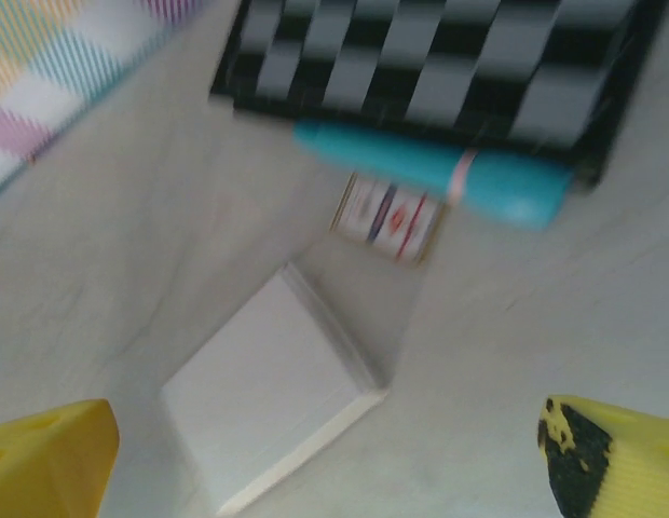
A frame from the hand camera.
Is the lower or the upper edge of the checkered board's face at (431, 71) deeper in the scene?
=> The upper edge
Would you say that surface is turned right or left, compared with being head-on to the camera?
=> Left
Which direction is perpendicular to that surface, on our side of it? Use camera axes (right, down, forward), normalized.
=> (-0.45, -0.12, -0.89)
